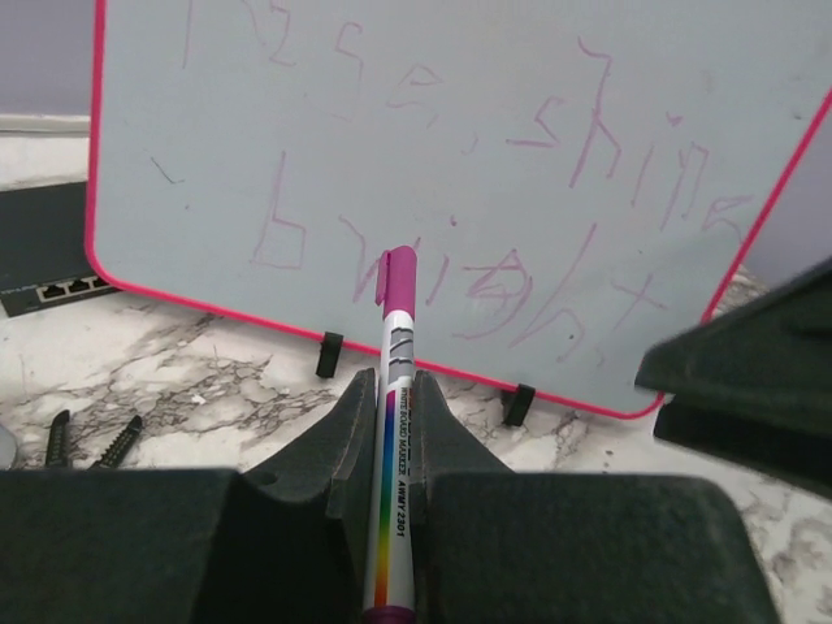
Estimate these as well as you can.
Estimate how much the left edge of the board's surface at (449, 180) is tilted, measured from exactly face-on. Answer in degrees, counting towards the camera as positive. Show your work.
Normal (right, down, forward): (0.00, 0.39, -0.92)
Result: 3

